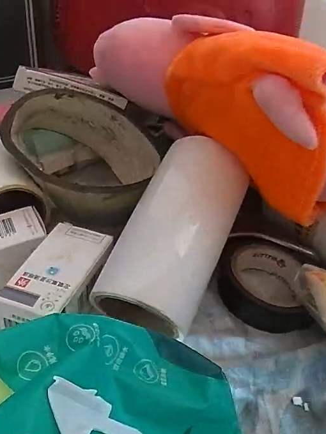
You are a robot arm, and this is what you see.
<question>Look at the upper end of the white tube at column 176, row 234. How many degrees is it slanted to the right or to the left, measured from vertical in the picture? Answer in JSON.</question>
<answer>{"direction": "right", "degrees": 24}</answer>
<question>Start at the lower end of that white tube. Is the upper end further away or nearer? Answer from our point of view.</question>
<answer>further away</answer>
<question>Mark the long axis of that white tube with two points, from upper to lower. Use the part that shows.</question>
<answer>column 218, row 142 and column 135, row 328</answer>
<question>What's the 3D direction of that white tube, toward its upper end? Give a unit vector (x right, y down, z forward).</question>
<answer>[0.34, -0.75, 0.56]</answer>
